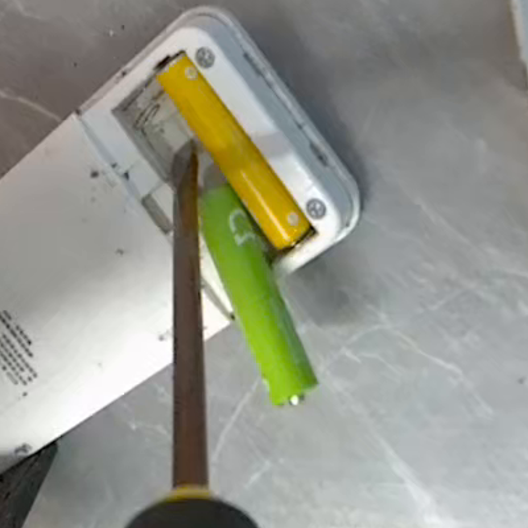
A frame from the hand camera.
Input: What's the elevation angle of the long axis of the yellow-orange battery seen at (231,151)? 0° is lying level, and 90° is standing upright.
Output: 18 deg.
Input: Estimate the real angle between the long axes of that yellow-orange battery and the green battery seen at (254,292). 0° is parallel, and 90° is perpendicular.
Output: 20 deg.
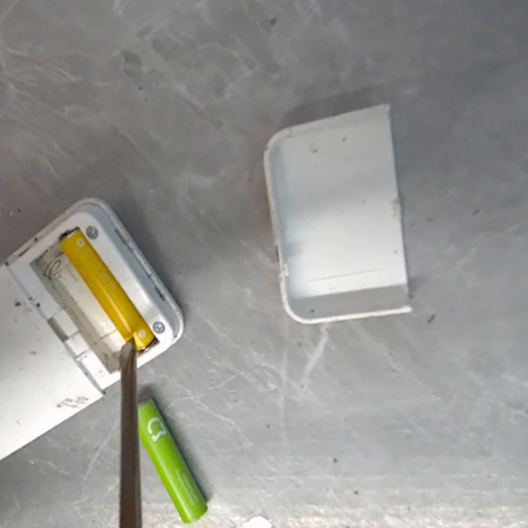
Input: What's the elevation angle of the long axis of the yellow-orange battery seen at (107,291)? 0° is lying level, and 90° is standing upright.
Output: 12 deg.
